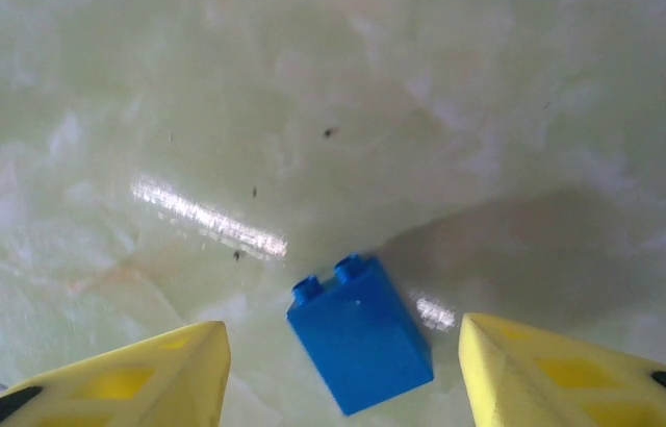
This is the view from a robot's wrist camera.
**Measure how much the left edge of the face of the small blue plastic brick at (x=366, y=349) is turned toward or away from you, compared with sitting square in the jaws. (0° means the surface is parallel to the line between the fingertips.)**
6° away from me

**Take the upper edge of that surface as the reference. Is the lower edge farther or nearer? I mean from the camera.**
farther

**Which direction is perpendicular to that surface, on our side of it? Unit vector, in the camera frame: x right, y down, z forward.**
(-0.13, 0.27, -0.96)

